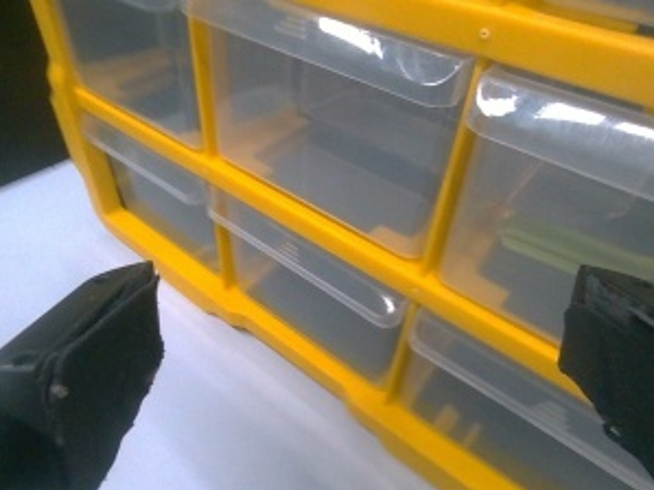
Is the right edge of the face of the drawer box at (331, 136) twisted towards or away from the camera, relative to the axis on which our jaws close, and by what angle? 40 degrees towards.
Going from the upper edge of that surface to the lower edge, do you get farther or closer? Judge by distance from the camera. Farther.
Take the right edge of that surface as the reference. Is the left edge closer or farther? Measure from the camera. Farther.
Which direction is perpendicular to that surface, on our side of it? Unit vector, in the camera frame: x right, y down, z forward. [-0.63, 0.50, -0.60]
